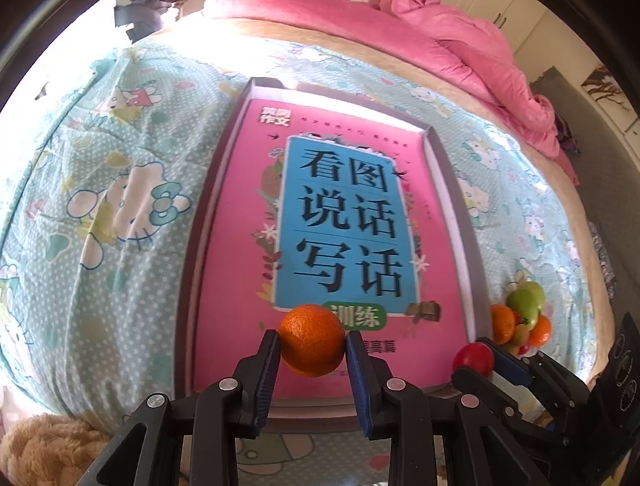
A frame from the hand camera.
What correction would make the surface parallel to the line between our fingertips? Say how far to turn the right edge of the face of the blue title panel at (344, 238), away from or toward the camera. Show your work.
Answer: Normal (right, down, forward): (0.27, -0.43, -0.86)
Line between the fingertips: (1.00, 0.01, 0.03)
Result: turn it toward the camera by 14 deg
